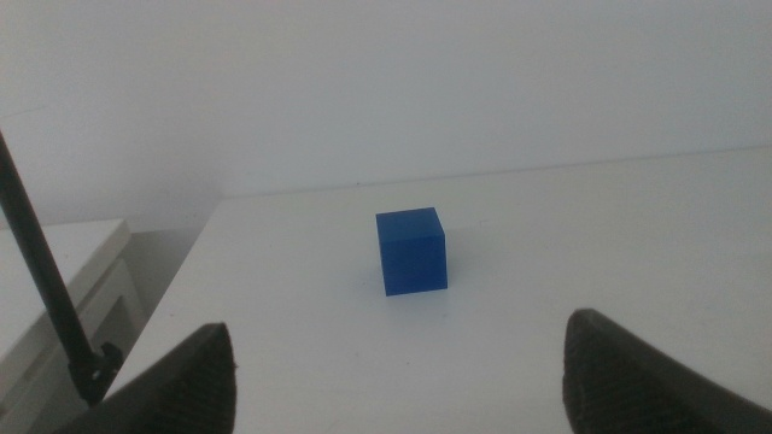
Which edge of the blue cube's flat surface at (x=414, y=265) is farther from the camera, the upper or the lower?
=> Lower
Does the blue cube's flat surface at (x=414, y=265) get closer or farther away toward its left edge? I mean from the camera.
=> Closer
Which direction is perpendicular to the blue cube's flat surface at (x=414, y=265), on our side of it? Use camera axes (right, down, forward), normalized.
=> x=0.11, y=0.58, z=-0.81
